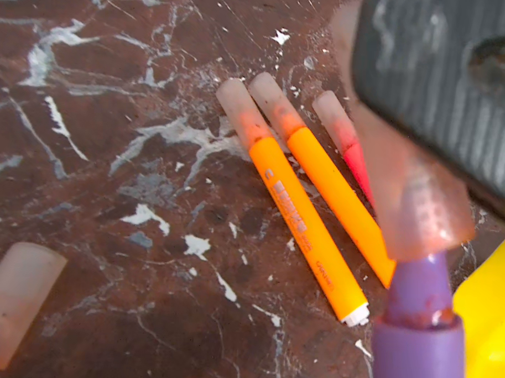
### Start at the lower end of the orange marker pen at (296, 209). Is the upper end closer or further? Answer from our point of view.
Further

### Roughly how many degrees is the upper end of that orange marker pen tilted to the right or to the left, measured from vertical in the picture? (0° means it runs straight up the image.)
Left by 29°

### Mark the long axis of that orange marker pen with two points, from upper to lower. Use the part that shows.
(225, 81) and (361, 325)

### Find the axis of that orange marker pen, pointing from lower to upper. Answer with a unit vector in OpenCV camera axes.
[-0.43, -0.82, 0.37]

